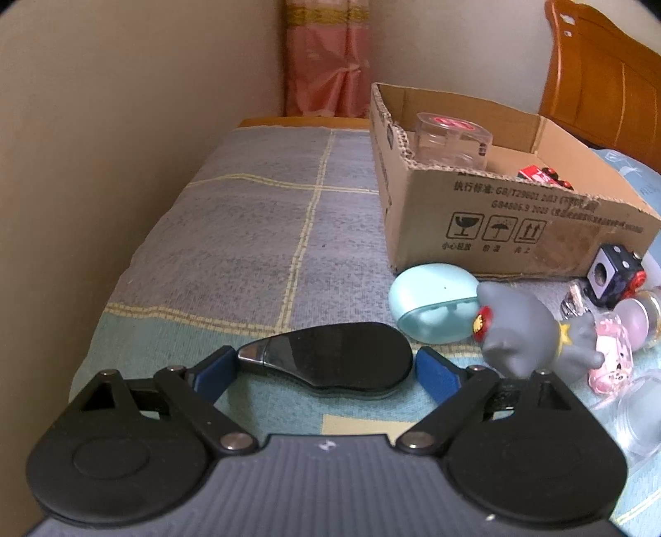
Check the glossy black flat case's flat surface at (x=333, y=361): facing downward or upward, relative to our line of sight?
upward
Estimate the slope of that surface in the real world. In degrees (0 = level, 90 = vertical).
12°
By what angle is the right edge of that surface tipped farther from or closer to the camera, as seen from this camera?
1° farther from the camera
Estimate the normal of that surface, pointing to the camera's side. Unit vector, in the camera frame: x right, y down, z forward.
(0.00, -0.53, -0.85)
